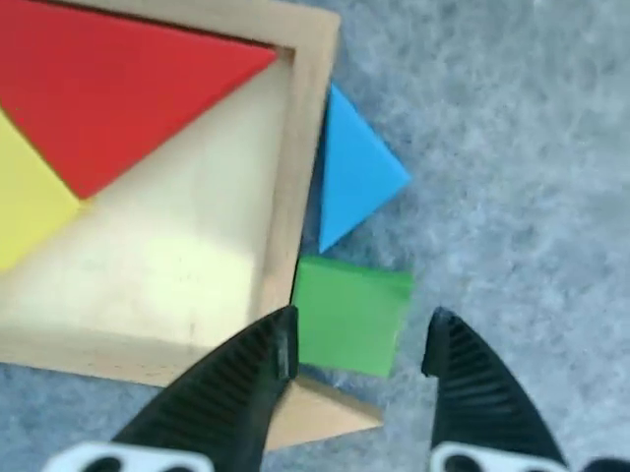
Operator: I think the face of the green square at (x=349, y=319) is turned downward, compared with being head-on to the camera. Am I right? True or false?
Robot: True
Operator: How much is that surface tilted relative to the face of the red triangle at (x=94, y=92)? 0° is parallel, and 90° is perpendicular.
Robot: 2°
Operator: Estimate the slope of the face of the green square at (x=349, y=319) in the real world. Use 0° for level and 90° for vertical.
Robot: 2°
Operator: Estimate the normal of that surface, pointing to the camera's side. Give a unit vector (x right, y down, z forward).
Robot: x=-0.06, y=0.33, z=-0.94
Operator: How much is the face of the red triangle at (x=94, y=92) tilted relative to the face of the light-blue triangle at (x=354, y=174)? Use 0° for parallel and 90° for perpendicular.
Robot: 1°
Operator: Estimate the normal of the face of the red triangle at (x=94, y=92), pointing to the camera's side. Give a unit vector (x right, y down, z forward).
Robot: x=-0.03, y=0.30, z=-0.95
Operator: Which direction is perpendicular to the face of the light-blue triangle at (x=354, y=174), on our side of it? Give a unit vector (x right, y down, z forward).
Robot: x=-0.05, y=0.31, z=-0.95
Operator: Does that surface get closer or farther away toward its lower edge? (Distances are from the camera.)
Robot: Farther away
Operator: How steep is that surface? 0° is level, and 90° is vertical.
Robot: 1°
